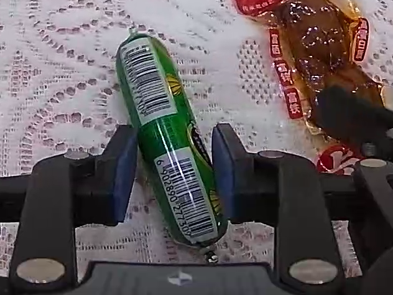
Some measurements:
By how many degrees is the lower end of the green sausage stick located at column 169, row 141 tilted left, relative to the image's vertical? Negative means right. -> -19
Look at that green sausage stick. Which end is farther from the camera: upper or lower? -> the upper end
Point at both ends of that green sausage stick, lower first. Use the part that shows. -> column 206, row 246 and column 133, row 33
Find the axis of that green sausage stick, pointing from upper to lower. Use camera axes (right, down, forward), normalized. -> (0.33, 0.89, -0.32)
